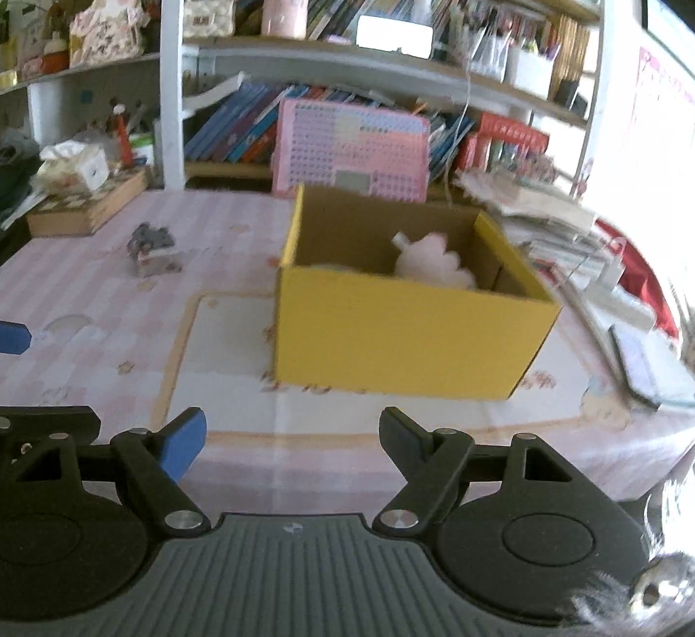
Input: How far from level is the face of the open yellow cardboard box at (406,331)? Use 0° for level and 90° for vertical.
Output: 90 degrees.
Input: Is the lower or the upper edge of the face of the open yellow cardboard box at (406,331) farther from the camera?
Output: Lower.
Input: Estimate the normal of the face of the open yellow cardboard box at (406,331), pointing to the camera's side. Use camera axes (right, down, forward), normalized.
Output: x=0.04, y=0.61, z=-0.79
